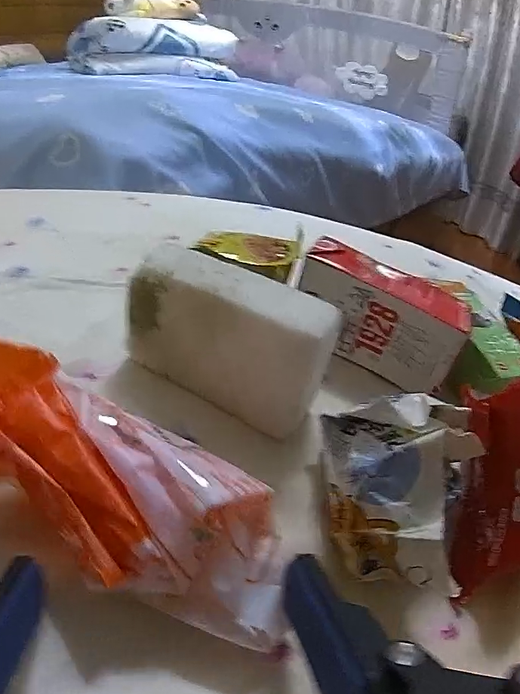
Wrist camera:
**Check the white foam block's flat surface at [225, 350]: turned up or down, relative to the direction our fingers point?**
down

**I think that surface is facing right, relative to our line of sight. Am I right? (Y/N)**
N

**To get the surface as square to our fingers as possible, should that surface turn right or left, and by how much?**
turn it 38 degrees right

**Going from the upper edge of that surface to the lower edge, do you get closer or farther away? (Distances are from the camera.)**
farther away

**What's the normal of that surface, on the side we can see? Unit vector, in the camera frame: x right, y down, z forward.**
(-0.42, 0.40, -0.82)

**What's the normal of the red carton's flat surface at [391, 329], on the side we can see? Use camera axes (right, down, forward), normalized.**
(-0.42, 0.47, -0.78)

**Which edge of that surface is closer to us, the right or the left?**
right

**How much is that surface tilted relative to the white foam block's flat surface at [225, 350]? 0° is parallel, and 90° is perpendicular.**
4 degrees

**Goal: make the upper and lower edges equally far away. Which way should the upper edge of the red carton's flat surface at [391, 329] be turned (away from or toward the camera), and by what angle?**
turn it 26 degrees away from the camera

